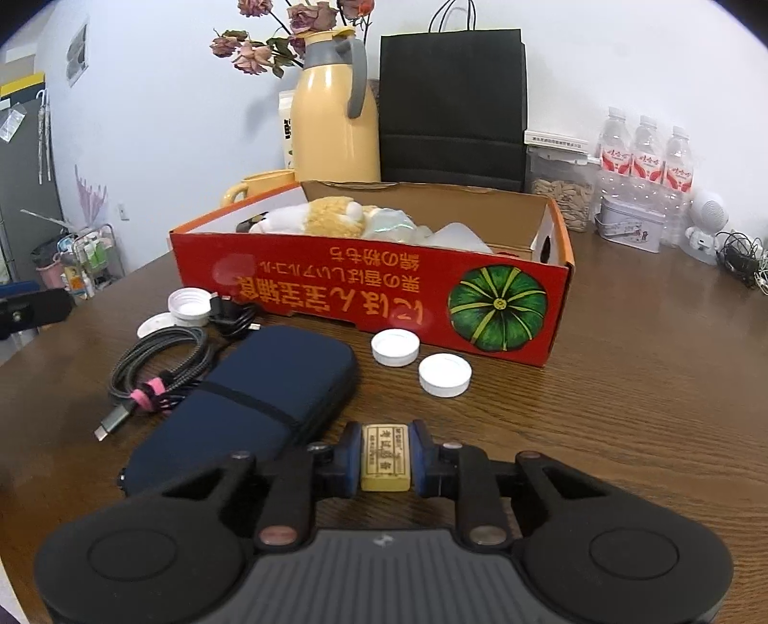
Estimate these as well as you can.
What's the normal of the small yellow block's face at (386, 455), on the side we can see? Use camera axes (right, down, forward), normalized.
x=-0.04, y=-0.84, z=-0.54

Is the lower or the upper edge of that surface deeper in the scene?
upper

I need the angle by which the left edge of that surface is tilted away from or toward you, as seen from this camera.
2 degrees away

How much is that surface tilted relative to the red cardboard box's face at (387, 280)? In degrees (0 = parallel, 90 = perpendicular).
90 degrees

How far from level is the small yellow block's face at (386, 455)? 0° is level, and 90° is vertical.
3 degrees

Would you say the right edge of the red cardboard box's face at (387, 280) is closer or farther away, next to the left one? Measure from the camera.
closer

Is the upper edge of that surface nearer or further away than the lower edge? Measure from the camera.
nearer

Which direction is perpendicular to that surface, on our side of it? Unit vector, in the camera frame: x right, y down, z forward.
x=-0.37, y=0.51, z=-0.78

